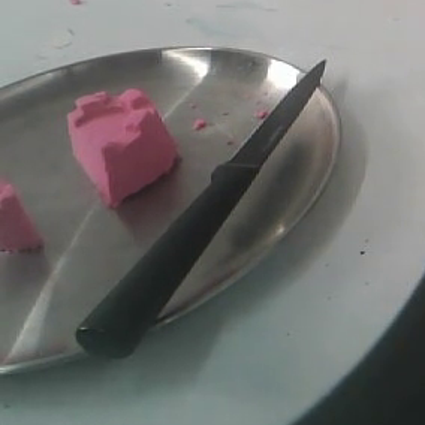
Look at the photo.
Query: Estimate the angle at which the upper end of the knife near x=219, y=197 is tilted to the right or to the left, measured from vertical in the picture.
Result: 38 degrees to the right
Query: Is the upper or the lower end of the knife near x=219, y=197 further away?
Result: The upper end
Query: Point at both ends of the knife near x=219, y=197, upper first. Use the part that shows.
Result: x=325, y=62 and x=95, y=356
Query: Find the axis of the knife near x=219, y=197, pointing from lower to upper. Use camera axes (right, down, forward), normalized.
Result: (0.43, -0.59, 0.68)
